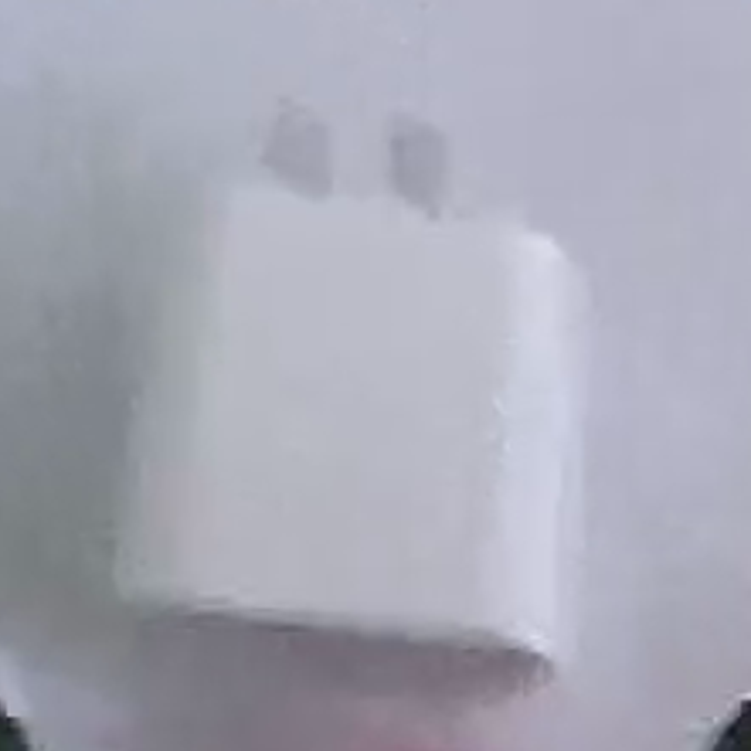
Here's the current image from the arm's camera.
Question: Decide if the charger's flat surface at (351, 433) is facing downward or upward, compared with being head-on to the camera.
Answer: Up

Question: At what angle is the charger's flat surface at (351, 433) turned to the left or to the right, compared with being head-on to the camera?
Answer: Right by 11 deg

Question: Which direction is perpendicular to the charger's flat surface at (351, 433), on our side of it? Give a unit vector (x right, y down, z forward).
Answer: [0.20, -0.37, -0.91]

